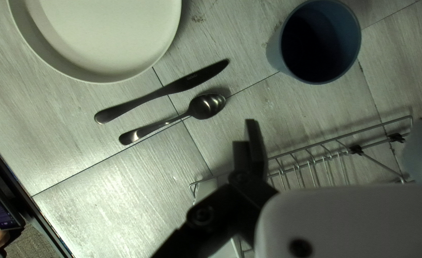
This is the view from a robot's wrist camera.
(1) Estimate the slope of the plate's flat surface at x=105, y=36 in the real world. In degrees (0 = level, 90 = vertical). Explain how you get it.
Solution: Normal (right, down, forward): (-0.04, 0.21, -0.98)
Up: (-0.03, 0.22, -0.98)
Result: 0°
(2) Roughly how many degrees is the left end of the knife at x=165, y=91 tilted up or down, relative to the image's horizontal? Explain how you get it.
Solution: Ends: left x=94, y=120; right x=230, y=64
Result: 22° down
